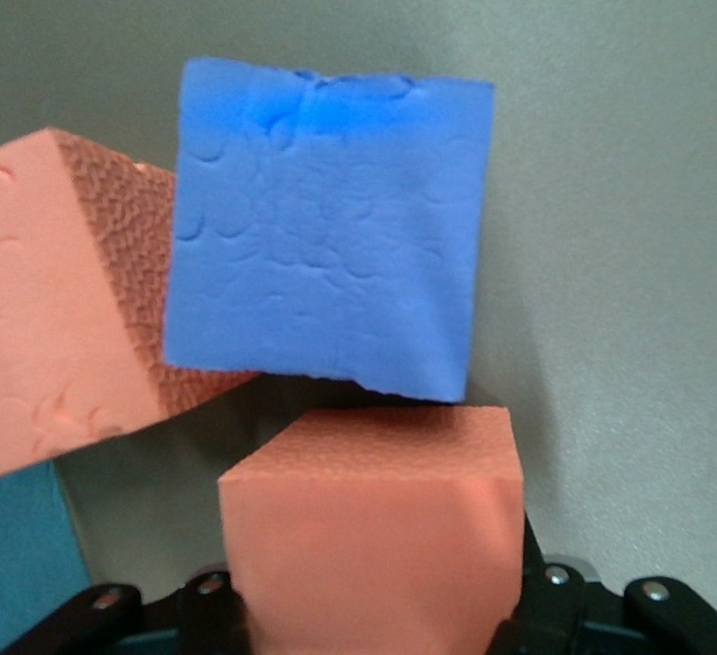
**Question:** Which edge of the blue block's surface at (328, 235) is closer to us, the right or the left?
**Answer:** the right edge

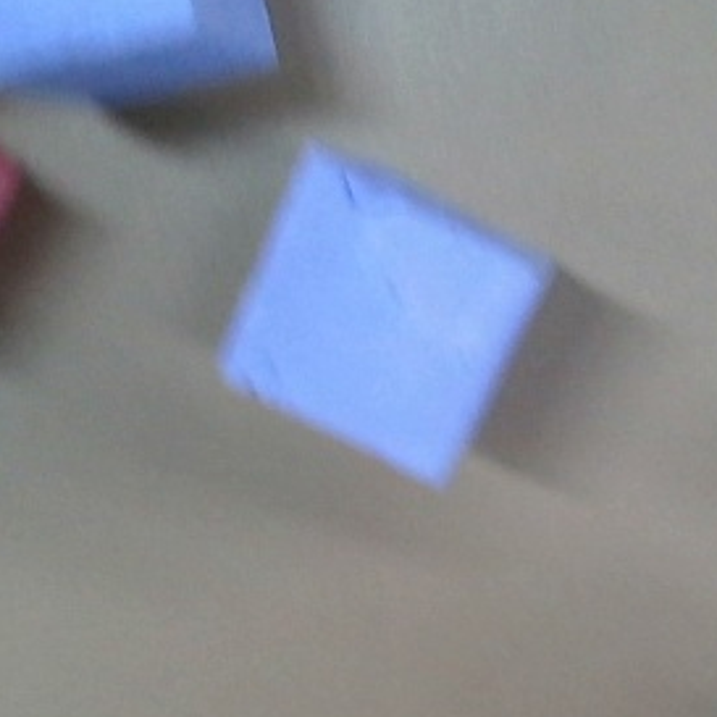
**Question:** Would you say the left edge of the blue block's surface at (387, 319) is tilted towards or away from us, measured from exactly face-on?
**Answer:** away from us

